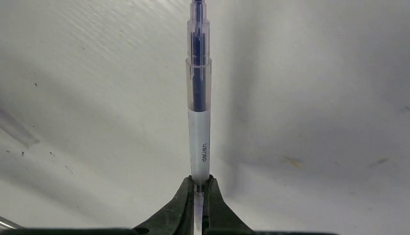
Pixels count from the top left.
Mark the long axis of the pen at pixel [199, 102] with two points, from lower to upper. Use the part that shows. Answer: [200, 191] and [198, 0]
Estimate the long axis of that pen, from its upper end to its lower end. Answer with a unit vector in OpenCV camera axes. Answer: [0.00, 0.82, 0.58]
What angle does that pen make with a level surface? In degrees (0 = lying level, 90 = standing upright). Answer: 0°
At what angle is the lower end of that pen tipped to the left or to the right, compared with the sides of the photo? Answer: 1° right
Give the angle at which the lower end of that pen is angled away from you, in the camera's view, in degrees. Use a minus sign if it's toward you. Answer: 36
